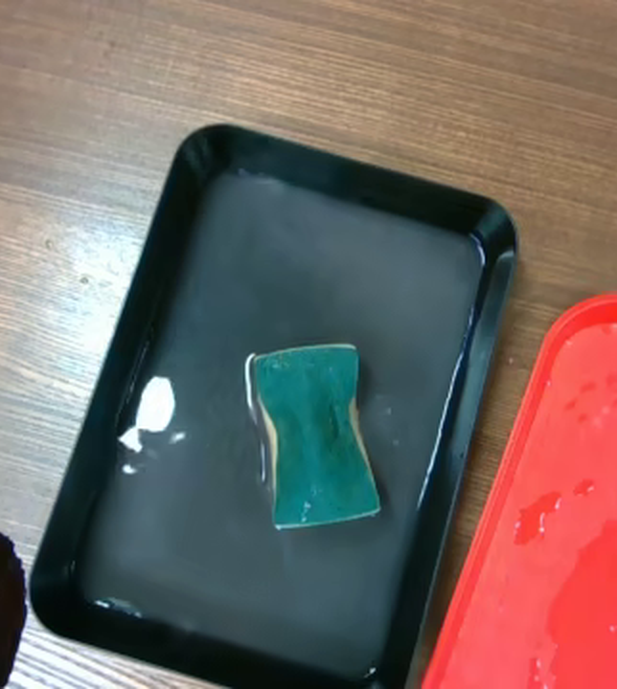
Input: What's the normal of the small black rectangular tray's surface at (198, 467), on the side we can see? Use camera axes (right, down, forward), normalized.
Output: [-0.03, -0.15, -0.99]
